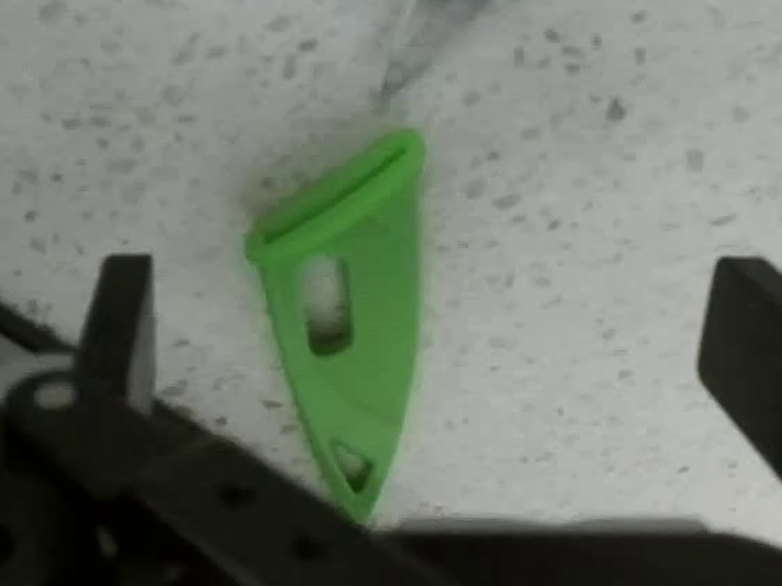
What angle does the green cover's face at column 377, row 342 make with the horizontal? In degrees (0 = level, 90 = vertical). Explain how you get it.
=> Normal (right, down, forward): x=0.28, y=0.68, z=-0.68
Up: x=0.23, y=0.70, z=-0.68
Result: 3°
